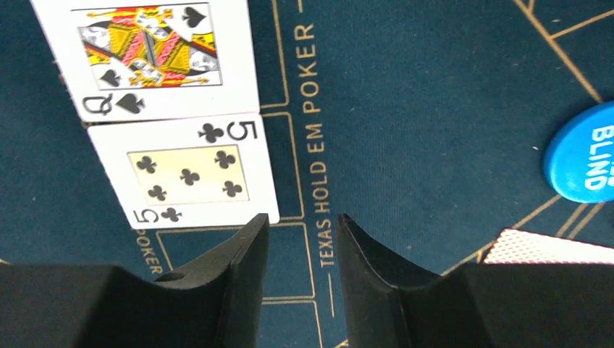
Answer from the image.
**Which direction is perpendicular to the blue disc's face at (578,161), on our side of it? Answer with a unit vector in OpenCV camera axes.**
[-0.10, 0.47, -0.88]

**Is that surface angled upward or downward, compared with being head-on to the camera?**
Downward.

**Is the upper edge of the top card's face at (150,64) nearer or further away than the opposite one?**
Nearer.

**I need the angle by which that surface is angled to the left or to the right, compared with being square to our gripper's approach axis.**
To the left by 3 degrees.

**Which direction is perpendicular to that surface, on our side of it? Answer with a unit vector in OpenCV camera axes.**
[-0.05, 0.47, -0.88]

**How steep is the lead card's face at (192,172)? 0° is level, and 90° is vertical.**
0 degrees.

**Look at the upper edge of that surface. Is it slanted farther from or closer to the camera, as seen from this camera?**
Closer to the camera.

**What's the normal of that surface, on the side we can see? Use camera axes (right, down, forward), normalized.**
[-0.06, 0.47, -0.88]

